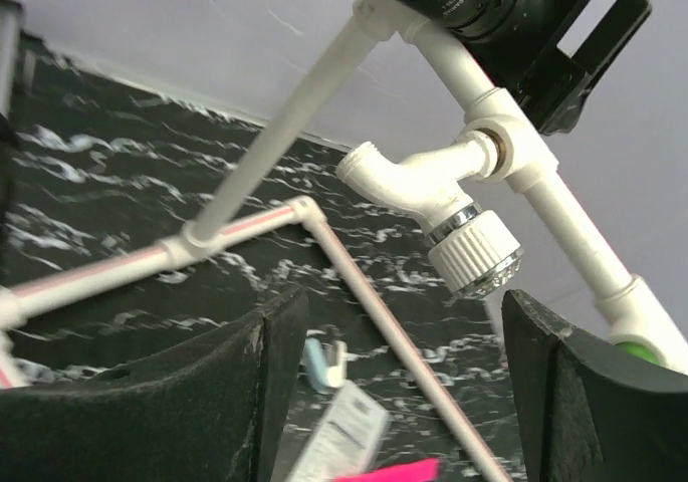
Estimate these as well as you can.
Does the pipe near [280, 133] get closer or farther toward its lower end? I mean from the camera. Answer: Farther
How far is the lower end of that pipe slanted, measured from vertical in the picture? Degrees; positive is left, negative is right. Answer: 38
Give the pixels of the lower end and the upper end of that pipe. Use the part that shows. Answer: [196, 240] and [365, 27]
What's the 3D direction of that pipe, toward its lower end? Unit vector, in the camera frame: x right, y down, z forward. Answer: x=-0.56, y=0.48, z=0.67
